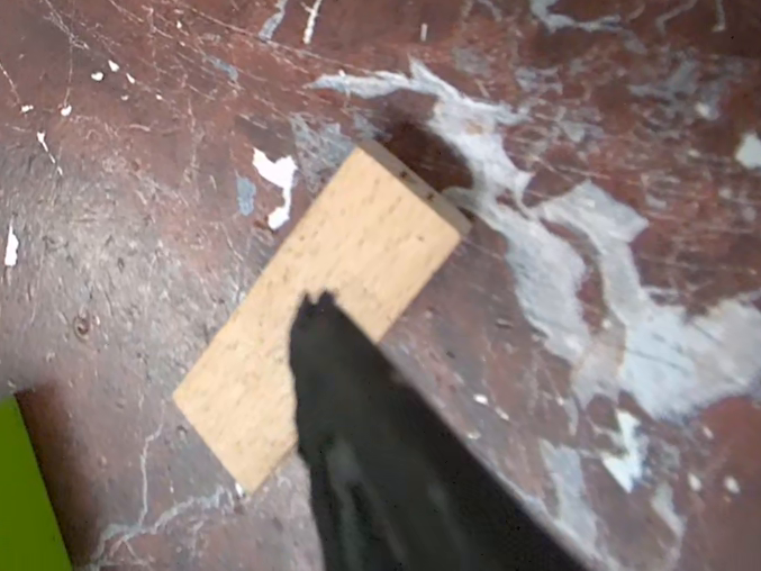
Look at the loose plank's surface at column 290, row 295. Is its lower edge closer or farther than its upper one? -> farther
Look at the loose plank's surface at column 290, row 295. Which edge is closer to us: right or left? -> right
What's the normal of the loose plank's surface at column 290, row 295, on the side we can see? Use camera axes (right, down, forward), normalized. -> x=-0.24, y=0.25, z=-0.94
